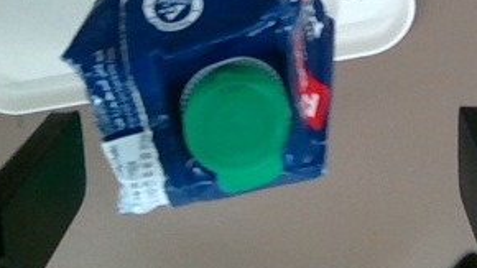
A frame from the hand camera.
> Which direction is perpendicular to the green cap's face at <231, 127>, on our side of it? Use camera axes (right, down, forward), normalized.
x=-0.02, y=0.37, z=-0.93
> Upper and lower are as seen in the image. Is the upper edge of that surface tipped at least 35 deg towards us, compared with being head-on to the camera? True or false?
False
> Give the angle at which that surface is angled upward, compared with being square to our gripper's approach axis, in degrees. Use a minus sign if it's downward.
6
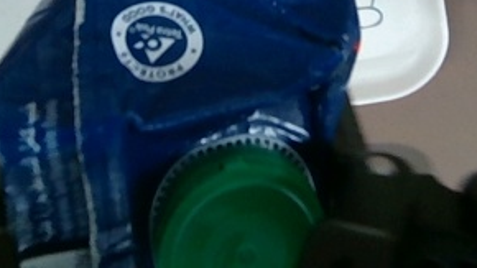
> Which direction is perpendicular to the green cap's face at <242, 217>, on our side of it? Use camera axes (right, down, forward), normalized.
x=0.02, y=0.26, z=-0.97
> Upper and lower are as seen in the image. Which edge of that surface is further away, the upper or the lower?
The lower edge
